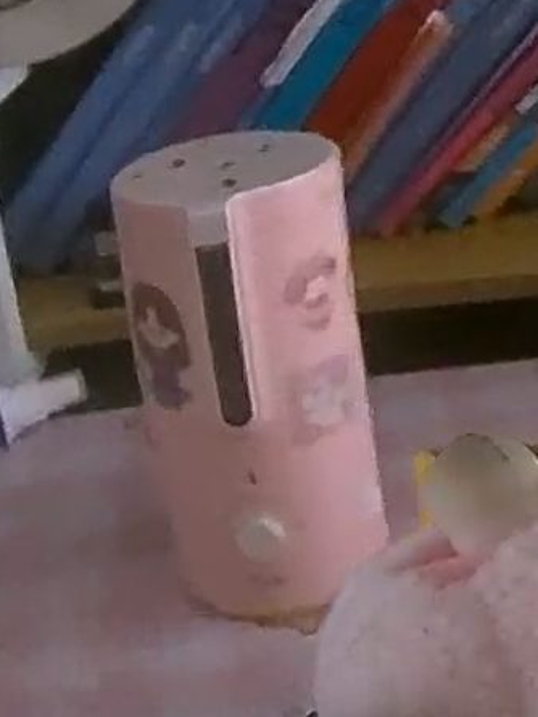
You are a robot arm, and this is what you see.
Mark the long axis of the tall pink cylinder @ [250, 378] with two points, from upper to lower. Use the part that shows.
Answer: [223, 135] and [290, 620]
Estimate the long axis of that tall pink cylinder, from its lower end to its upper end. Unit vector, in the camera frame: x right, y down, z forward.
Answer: x=-0.12, y=-0.91, z=-0.40
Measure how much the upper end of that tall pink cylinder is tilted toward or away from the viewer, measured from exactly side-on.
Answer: 25 degrees toward
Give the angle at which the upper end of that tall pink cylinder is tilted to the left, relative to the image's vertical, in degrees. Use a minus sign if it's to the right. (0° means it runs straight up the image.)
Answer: 8
